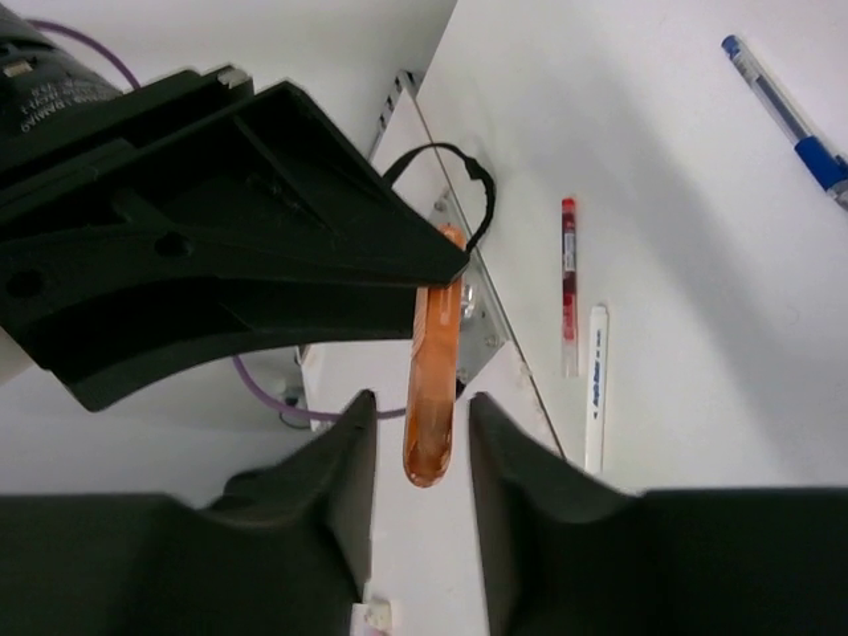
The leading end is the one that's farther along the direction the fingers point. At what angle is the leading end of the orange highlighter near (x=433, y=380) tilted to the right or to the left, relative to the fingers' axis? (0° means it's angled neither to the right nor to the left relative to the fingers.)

5° right

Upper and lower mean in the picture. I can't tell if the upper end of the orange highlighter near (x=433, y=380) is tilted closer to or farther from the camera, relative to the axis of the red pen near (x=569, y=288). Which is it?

Farther

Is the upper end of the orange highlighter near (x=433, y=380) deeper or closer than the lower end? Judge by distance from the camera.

Deeper

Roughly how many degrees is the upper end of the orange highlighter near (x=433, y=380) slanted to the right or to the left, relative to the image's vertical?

4° right

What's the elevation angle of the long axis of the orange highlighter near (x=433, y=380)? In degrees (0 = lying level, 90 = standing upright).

16°

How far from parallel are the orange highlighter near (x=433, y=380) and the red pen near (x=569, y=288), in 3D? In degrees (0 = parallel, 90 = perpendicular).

29°

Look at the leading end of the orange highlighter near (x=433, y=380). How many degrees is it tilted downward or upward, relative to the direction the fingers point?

12° up

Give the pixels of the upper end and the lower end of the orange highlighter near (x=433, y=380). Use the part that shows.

(x=441, y=277) and (x=425, y=487)

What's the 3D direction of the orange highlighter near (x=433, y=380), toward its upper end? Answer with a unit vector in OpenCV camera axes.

[0.08, -0.87, 0.49]

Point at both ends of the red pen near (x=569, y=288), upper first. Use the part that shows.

(x=567, y=197) and (x=570, y=377)

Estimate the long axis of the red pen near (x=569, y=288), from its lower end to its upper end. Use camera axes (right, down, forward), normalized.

[-0.01, -1.00, 0.03]

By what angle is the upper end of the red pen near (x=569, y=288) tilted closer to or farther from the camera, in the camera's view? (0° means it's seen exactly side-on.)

5° farther

